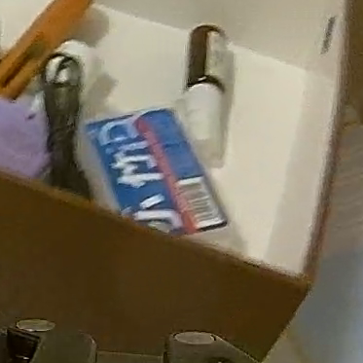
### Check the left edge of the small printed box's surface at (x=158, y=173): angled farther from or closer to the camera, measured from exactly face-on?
closer

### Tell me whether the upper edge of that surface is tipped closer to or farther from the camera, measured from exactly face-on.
farther

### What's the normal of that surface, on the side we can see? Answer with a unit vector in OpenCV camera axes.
x=0.20, y=-0.64, z=-0.74

